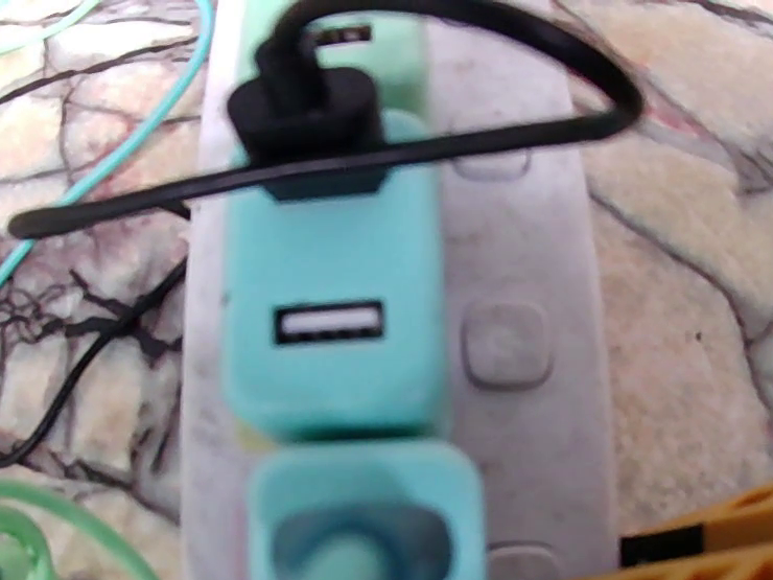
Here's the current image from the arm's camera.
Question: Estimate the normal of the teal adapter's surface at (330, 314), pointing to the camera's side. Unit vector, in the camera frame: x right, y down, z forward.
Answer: (-0.08, -0.32, -0.94)

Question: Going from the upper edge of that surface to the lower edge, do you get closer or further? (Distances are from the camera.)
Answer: closer

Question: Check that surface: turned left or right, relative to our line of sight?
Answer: left

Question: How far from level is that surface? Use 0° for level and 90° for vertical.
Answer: 3 degrees

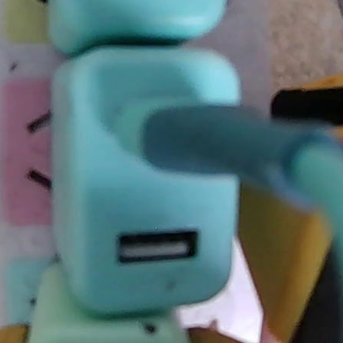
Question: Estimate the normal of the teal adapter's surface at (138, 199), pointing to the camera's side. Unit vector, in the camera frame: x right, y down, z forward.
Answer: (0.25, 0.16, -0.96)

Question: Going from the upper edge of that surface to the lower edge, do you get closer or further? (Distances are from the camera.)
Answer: further

